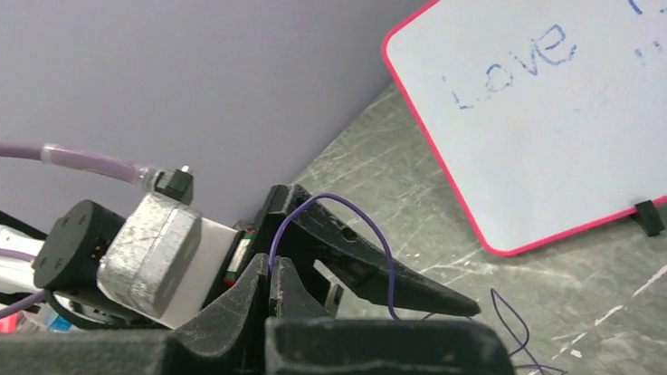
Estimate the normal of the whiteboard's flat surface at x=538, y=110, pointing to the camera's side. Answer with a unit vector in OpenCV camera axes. (-0.39, 0.13, -0.91)
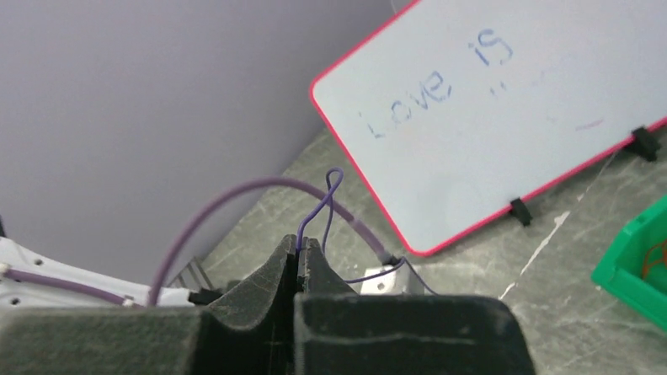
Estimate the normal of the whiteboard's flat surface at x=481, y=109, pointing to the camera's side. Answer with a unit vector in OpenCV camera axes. (-0.27, 0.02, -0.96)
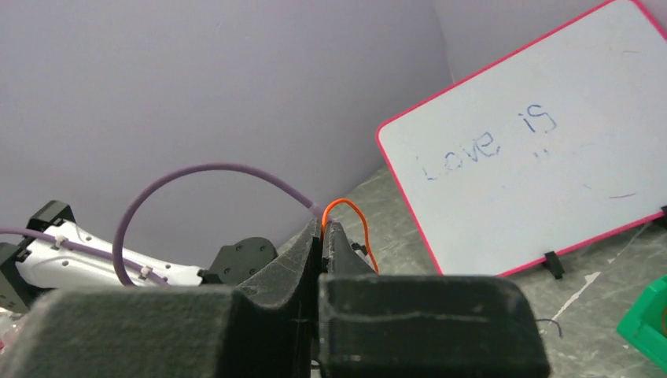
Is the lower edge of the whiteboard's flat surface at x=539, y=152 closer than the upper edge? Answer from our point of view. yes
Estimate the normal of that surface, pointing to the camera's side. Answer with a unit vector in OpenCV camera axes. (-0.37, -0.14, -0.92)
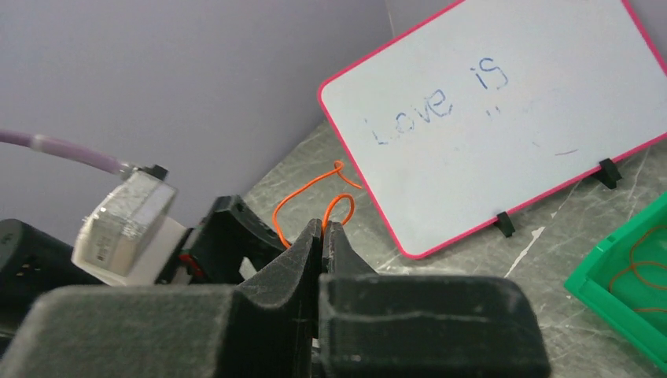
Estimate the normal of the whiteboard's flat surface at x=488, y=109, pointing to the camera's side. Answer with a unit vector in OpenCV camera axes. (-0.18, 0.05, -0.98)
